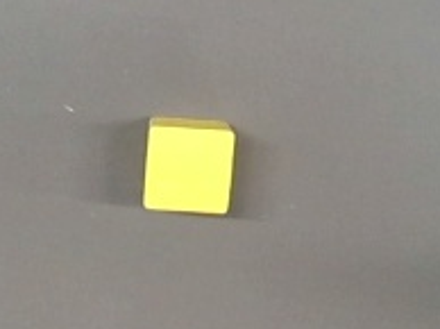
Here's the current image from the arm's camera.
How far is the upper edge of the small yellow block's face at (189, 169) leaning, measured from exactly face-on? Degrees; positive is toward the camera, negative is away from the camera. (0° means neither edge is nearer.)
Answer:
8
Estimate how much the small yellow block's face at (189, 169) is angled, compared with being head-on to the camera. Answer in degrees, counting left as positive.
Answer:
-2
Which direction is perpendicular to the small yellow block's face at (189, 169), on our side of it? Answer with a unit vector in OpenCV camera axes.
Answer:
(0.06, 0.14, -0.99)
